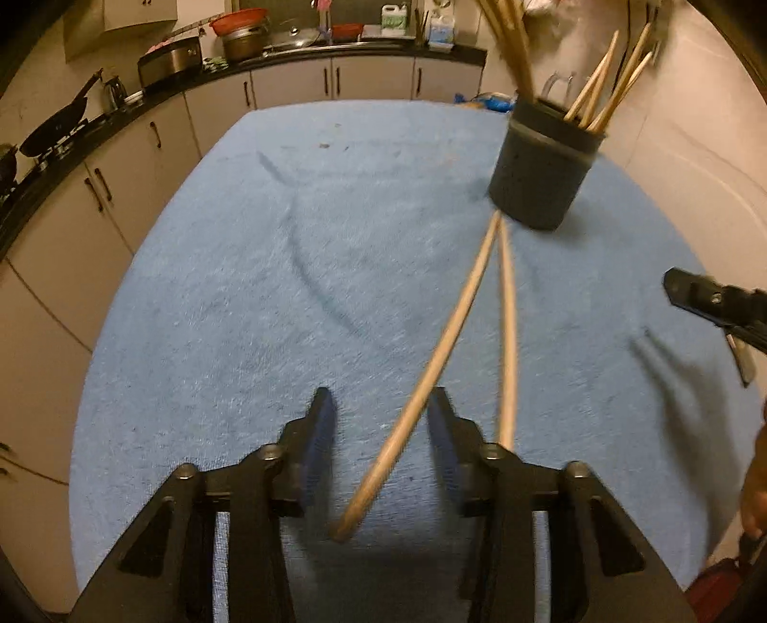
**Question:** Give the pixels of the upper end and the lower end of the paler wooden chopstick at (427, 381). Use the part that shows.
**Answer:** (501, 212) and (337, 541)

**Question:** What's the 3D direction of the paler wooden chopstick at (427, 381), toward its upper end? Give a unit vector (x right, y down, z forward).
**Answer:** (0.47, -0.70, 0.54)

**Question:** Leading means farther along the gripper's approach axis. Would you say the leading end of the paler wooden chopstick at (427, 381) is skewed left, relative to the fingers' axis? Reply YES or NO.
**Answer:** NO

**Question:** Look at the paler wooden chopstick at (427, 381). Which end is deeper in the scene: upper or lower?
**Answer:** the upper end

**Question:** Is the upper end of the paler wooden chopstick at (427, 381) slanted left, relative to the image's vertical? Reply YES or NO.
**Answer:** NO

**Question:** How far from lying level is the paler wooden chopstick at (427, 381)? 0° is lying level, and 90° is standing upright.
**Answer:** 0 deg

